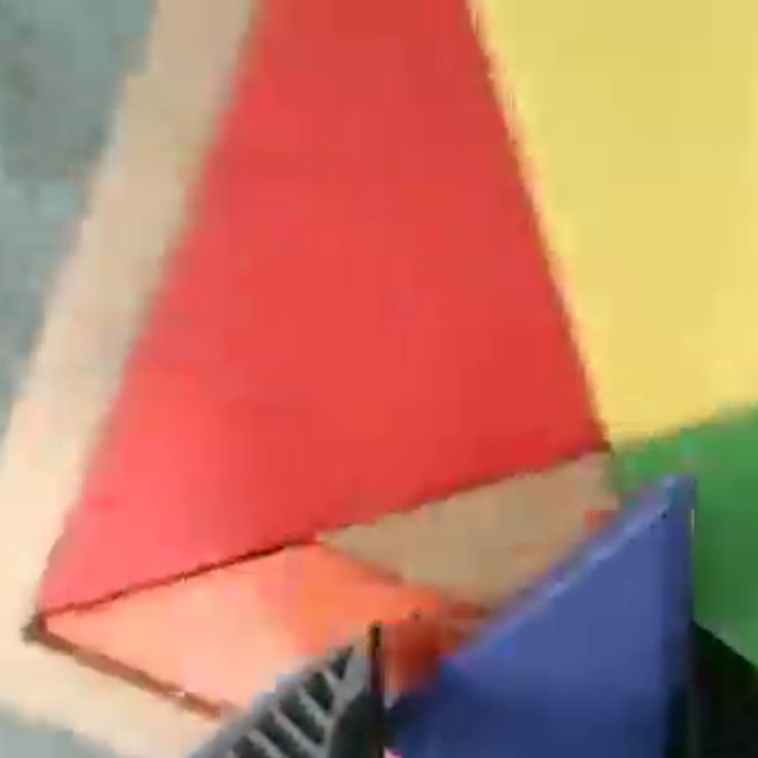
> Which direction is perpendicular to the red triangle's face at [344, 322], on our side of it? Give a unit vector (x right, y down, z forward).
x=-0.15, y=0.21, z=-0.97
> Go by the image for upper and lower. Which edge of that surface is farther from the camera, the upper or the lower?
Lower
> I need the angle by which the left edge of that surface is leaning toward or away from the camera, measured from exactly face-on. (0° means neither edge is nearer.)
10 degrees away
